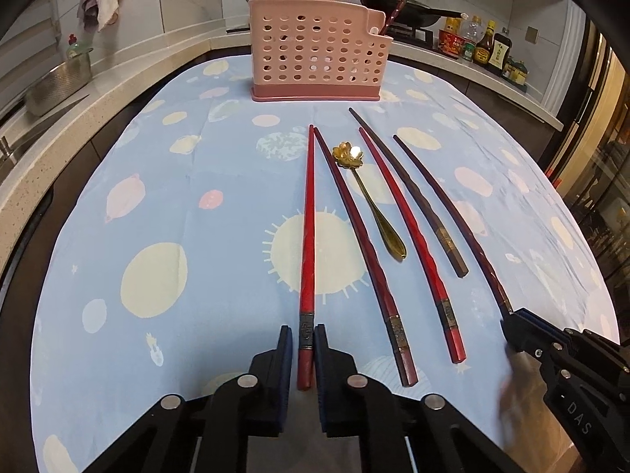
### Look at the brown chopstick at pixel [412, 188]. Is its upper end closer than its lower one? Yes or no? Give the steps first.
Ends: upper [349, 107]; lower [464, 276]
Axis, lower to upper (right, down, forward): [-0.24, -0.78, 0.58]
Result: No

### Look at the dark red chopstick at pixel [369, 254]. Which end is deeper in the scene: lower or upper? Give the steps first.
Ends: upper [314, 128]; lower [411, 385]
Axis, lower to upper (right, down, forward): [-0.21, -0.78, 0.58]
Result: The upper end

